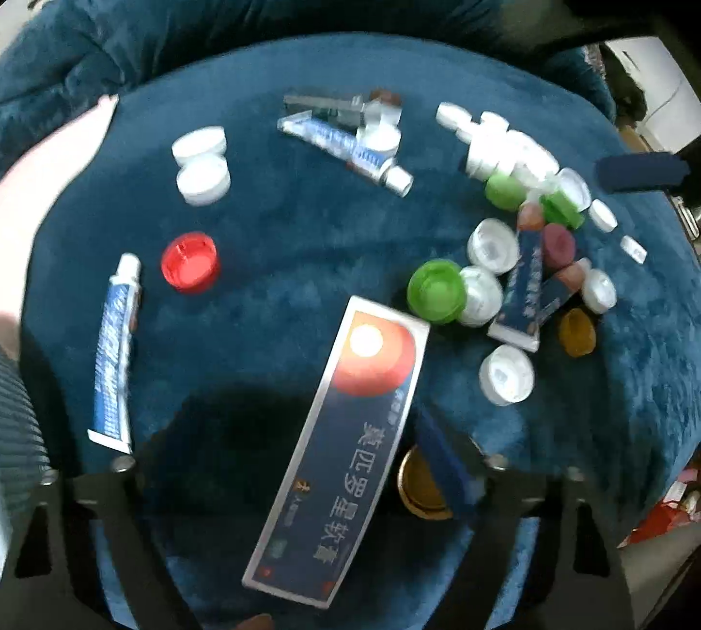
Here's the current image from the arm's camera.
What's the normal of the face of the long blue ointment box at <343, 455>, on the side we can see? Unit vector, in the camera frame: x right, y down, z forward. (0.11, -0.38, -0.92)
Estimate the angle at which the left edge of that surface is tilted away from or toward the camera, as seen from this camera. Toward by 6°
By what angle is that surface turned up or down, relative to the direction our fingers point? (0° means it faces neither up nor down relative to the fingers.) Up by 36°
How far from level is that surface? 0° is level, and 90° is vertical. 0°
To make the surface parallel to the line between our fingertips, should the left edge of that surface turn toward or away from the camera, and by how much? Turn it toward the camera by 1°
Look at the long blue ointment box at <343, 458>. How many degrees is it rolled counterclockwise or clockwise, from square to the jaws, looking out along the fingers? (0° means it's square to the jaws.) Clockwise by 25°
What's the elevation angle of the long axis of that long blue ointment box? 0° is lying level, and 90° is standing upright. 0°
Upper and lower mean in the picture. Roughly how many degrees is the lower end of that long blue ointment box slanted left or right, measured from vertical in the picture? Left by 21°
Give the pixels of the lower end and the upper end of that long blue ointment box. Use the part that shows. <280, 600> and <393, 307>
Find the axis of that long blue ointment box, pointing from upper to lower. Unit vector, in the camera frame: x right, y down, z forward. (-0.31, 0.87, -0.39)
